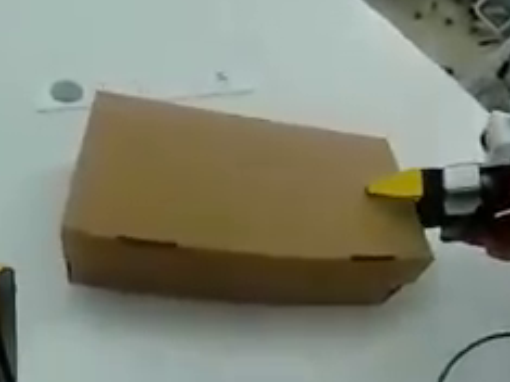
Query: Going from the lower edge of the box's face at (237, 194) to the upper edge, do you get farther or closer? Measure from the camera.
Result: farther
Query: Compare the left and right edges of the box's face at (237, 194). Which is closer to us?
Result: left
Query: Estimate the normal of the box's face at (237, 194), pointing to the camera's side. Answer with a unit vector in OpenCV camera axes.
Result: [0.27, -0.63, -0.73]
